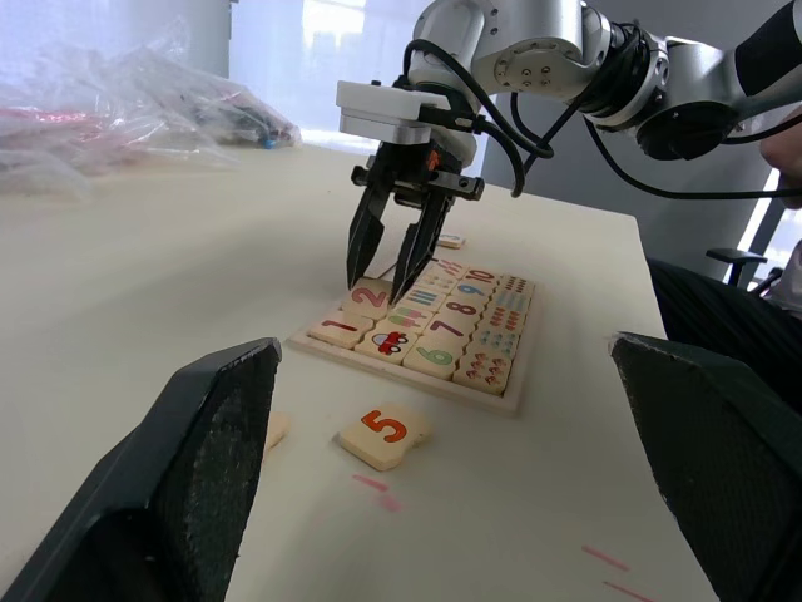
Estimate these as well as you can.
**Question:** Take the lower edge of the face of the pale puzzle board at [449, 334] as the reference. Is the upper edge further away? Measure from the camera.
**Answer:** Yep.

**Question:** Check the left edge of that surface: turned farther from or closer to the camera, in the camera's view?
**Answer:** Closer to the camera.

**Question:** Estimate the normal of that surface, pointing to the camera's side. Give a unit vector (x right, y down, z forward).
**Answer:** (0.16, -0.89, -0.42)

